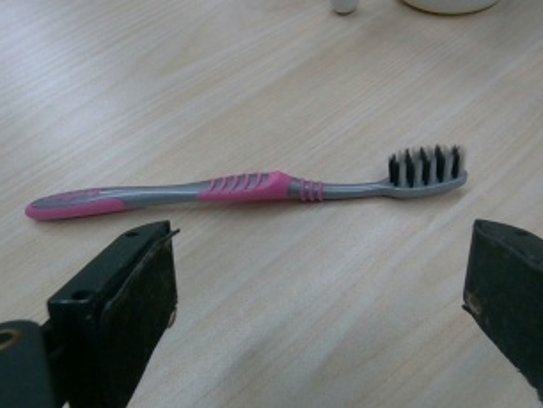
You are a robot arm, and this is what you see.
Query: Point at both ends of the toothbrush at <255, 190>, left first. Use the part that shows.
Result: <24, 204> and <465, 177>
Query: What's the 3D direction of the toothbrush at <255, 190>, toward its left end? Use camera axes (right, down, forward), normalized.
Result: [-0.99, 0.06, 0.12]
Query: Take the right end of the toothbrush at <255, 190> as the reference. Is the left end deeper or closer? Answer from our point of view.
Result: Deeper
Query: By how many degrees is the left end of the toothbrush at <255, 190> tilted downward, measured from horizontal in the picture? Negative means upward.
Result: 3
